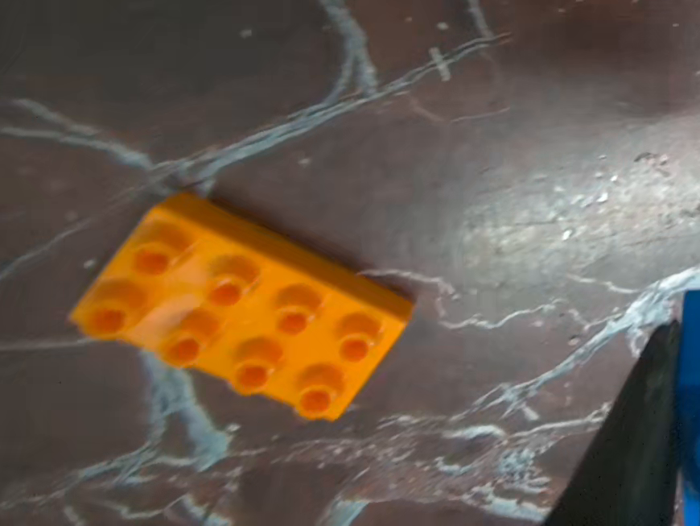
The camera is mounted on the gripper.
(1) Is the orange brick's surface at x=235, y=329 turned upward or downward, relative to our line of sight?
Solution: down
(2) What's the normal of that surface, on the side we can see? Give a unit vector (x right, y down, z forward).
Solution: x=-0.26, y=0.42, z=-0.87
